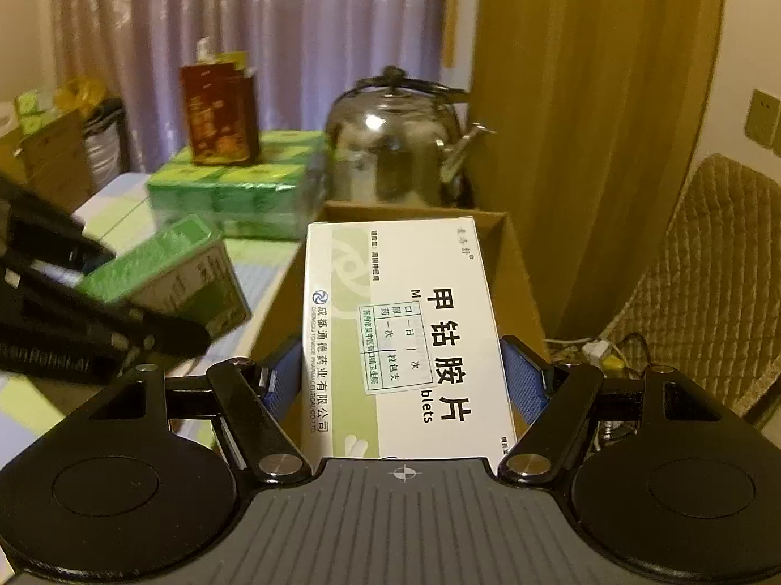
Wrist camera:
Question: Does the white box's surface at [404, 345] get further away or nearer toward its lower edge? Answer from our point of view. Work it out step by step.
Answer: Normal (right, down, forward): (0.01, -0.49, -0.87)
Result: Nearer.

